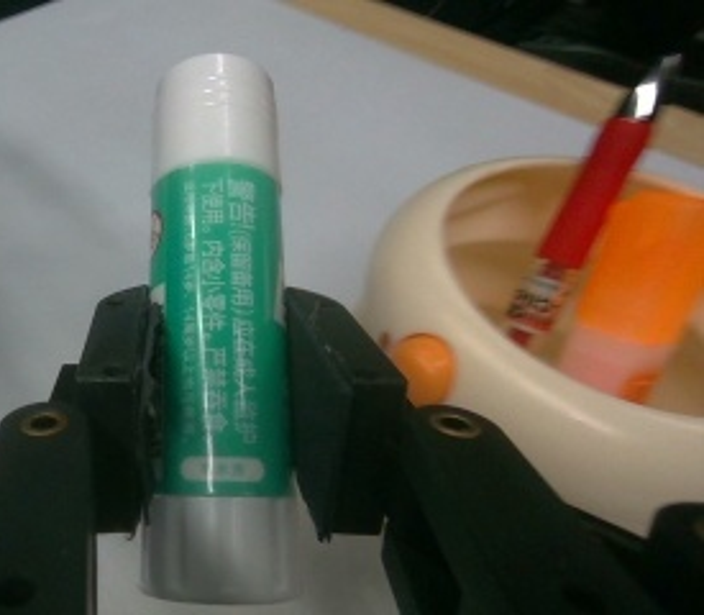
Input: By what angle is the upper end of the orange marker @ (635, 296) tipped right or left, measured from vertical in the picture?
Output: right by 18 deg
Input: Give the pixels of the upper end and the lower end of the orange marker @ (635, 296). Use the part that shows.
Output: (669, 192) and (605, 393)
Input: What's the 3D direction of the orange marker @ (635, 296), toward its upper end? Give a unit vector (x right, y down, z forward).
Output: (0.18, -0.97, -0.17)
